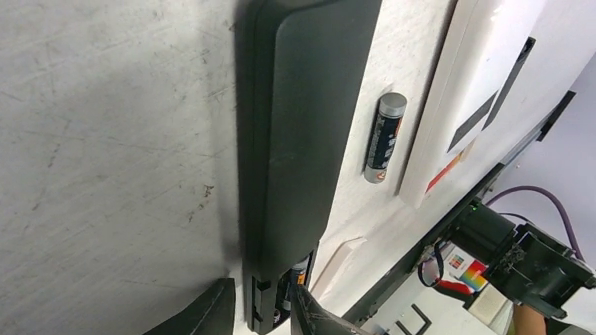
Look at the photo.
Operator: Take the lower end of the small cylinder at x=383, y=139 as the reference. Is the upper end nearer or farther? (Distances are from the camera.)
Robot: nearer
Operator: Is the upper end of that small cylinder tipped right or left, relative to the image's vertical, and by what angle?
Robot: right by 16 degrees
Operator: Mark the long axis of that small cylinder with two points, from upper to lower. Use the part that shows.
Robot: x=396, y=92 and x=371, y=182
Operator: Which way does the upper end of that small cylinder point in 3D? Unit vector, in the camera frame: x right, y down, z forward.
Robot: x=0.04, y=-0.70, z=-0.71
